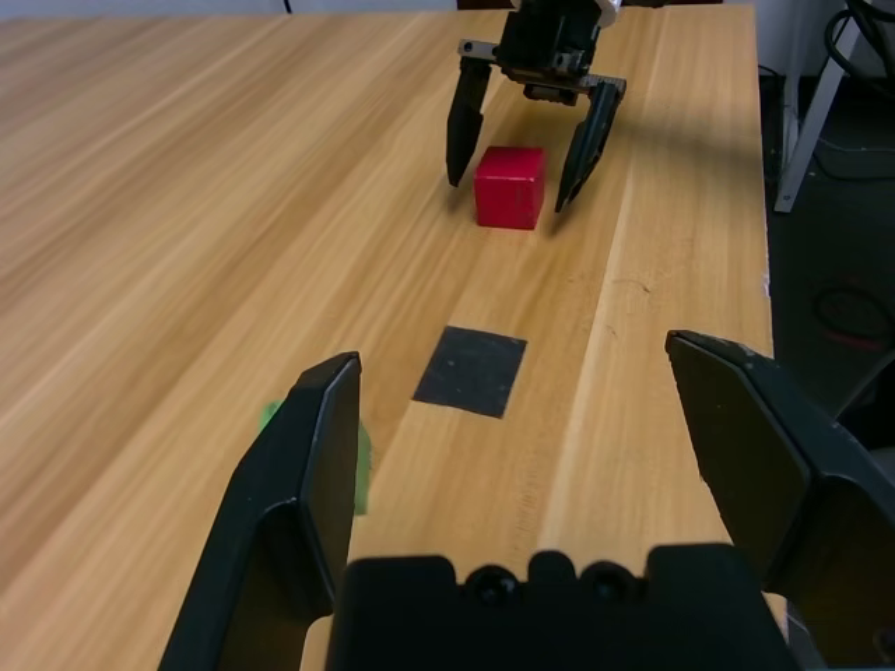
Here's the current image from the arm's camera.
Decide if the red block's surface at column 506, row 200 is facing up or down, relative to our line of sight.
down
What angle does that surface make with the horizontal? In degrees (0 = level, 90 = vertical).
85 deg
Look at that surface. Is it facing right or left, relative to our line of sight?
left
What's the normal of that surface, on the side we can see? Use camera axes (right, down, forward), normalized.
(-0.30, 0.67, -0.68)
